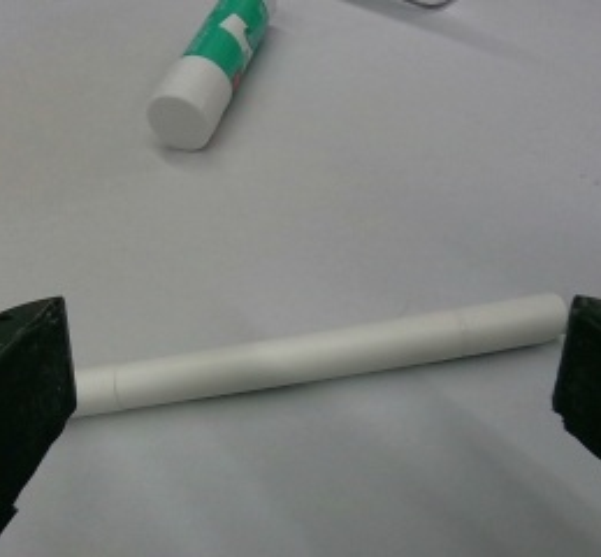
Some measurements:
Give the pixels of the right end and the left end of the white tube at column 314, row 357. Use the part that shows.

column 567, row 315 and column 75, row 396

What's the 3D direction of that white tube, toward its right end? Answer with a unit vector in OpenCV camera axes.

x=0.98, y=-0.16, z=0.06

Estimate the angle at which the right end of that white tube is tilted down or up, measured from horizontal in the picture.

up by 9 degrees

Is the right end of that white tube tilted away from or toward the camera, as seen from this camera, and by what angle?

away by 4 degrees

